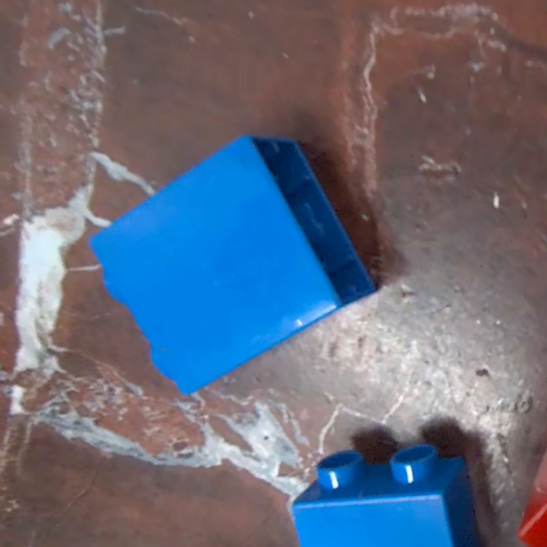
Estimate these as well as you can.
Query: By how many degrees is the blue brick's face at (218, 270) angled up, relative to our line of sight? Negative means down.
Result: -10
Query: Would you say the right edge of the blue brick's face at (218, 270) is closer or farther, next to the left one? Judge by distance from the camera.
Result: Closer.
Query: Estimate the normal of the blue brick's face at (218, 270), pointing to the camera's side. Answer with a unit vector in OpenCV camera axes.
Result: x=-0.54, y=0.14, z=-0.83
